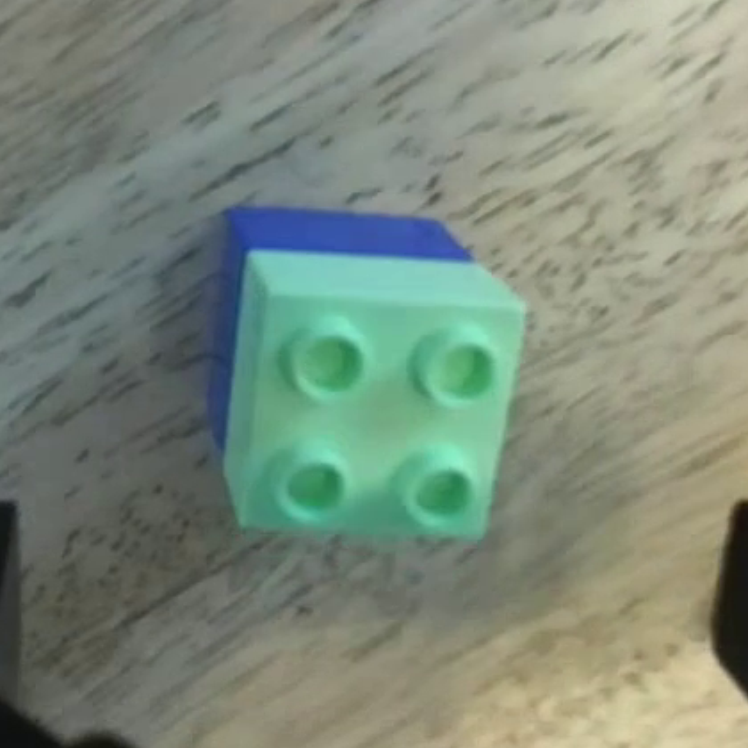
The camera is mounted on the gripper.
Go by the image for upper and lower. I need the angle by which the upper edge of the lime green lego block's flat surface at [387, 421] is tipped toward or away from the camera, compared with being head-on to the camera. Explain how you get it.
Normal (right, down, forward): [0.16, 0.37, -0.91]
Result: 24 deg toward
